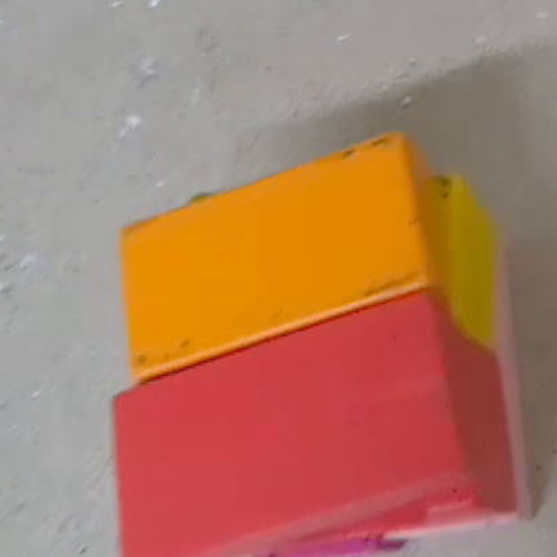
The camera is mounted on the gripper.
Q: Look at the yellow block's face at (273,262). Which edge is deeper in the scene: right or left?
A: left
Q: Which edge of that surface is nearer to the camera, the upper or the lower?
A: lower
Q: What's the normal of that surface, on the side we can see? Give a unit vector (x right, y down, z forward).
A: x=-0.46, y=-0.30, z=-0.84
